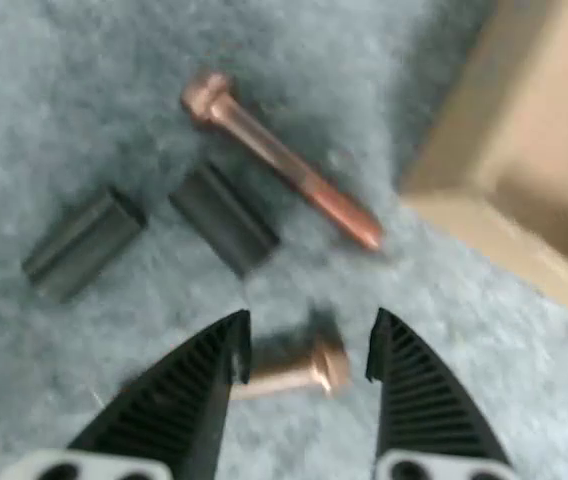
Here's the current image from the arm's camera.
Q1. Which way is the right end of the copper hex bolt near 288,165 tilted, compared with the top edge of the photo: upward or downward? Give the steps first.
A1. Ends: right 382,244; left 189,82
Result: Down

